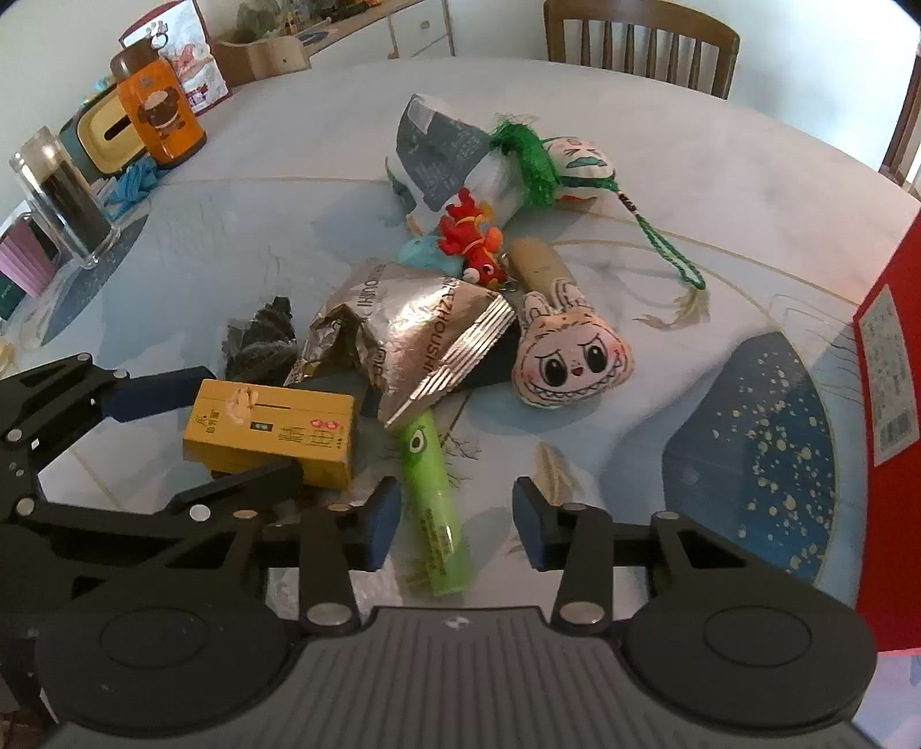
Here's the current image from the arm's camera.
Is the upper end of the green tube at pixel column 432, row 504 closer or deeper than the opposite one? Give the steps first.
Ends: upper column 411, row 414; lower column 454, row 593
Axis, lower to upper (right, down, forward): (-0.24, -0.87, 0.43)
Result: Deeper
